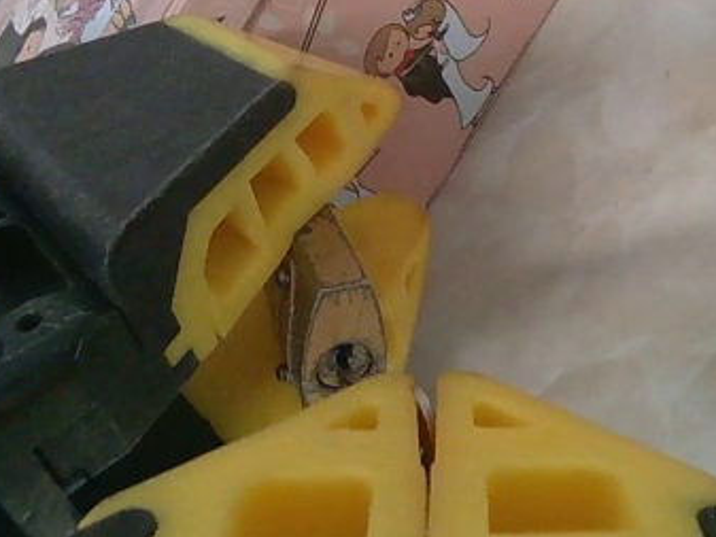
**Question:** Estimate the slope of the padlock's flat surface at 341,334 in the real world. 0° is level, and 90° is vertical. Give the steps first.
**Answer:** Normal (right, down, forward): (0.73, 0.28, -0.62)
Up: (-0.74, -0.31, -0.60)
Result: 75°

